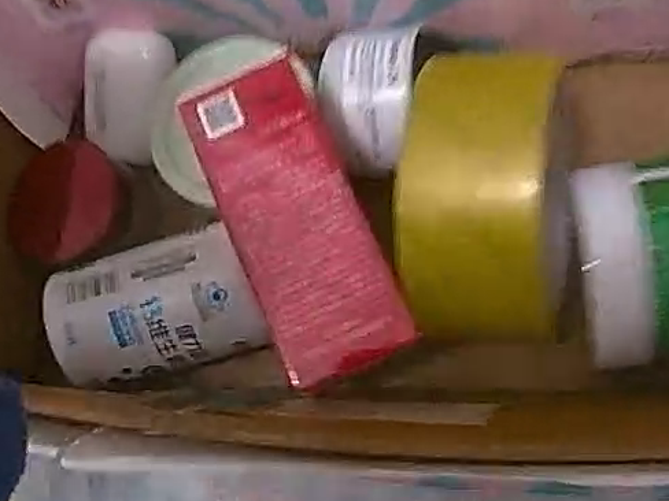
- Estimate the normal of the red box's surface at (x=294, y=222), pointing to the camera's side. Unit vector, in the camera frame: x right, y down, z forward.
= [-0.23, -0.15, -0.96]
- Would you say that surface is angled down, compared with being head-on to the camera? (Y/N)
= N
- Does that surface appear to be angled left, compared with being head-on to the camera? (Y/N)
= Y
